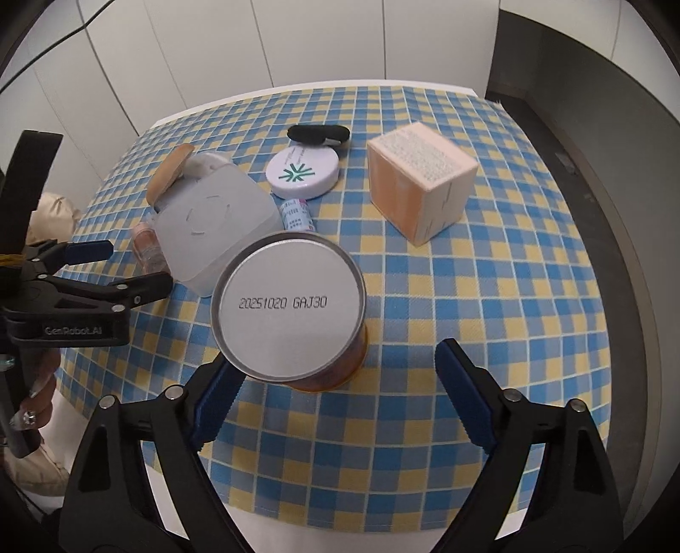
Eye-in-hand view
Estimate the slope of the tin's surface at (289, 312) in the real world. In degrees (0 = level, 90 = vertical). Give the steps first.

Normal (right, down, forward): [-0.07, -0.44, -0.89]
Up: [-0.10, -0.45, -0.89]
Result: 2 degrees.

